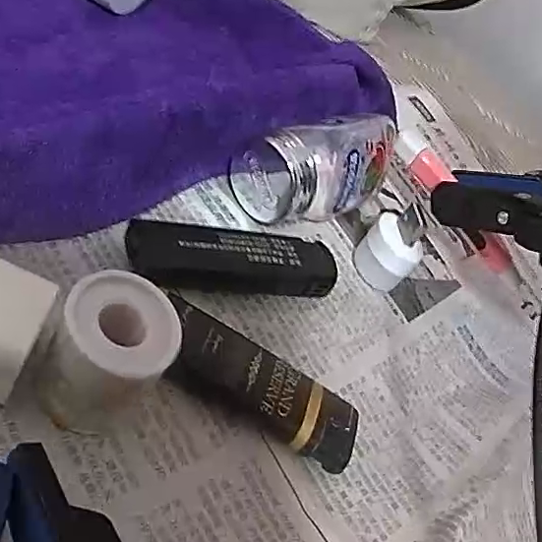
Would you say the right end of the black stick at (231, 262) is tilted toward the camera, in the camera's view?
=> nope
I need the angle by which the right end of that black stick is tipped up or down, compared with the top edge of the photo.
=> down by 6°
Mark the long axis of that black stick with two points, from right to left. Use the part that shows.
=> (337, 273) and (123, 251)
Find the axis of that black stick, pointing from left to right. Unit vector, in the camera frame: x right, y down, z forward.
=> [0.80, 0.07, 0.59]
